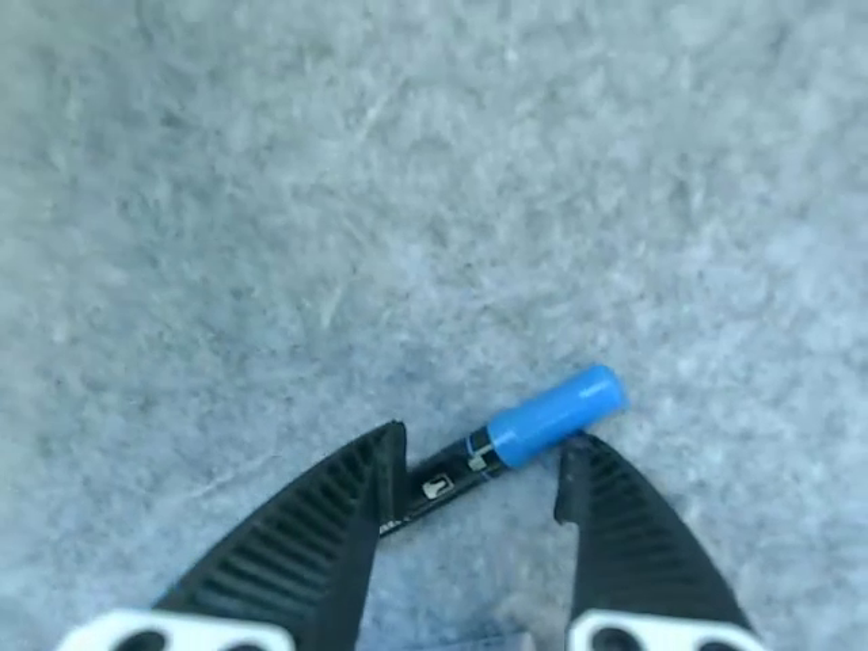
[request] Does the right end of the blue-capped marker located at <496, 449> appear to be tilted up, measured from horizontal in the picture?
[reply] Yep.
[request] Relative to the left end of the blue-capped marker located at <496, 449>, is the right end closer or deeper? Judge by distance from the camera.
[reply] Closer.
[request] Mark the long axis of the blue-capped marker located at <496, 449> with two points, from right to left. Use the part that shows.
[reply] <618, 380> and <374, 519>
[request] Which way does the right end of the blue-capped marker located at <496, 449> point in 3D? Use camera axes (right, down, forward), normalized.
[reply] x=0.78, y=-0.53, z=-0.34
